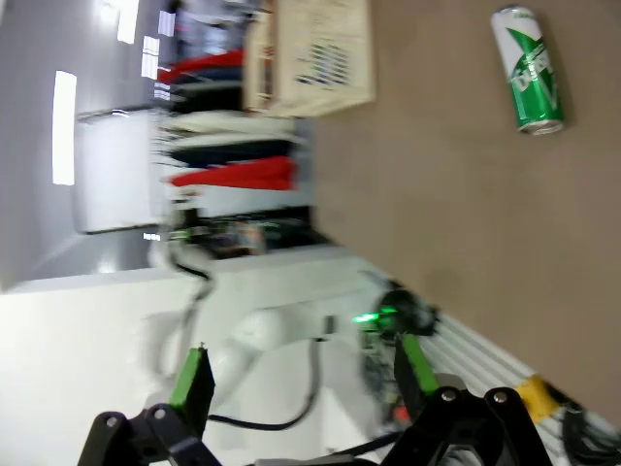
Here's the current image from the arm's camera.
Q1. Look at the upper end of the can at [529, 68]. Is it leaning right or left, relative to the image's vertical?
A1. Left.

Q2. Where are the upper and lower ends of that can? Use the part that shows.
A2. [506, 6] and [545, 133]

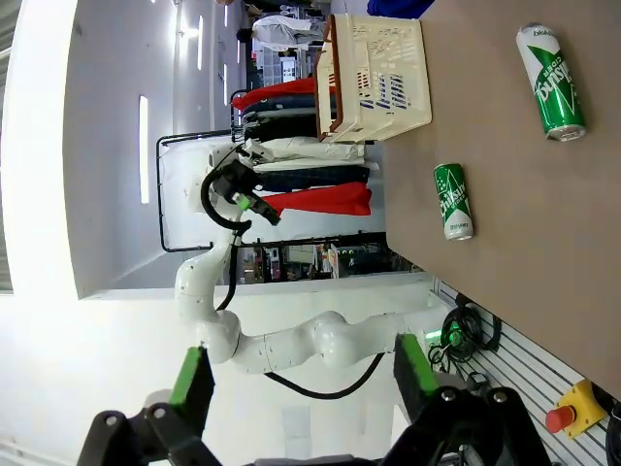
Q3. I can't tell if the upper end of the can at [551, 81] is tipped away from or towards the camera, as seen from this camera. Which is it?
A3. Away.

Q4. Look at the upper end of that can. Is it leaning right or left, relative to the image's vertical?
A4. Left.

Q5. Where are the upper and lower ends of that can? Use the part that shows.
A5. [528, 24] and [569, 140]

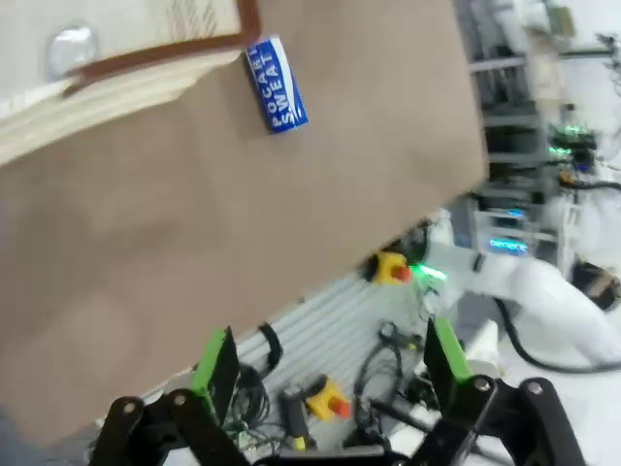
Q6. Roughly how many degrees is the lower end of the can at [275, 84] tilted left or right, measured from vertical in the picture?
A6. 17 deg right.

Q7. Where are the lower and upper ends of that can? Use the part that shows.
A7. [289, 129] and [262, 39]

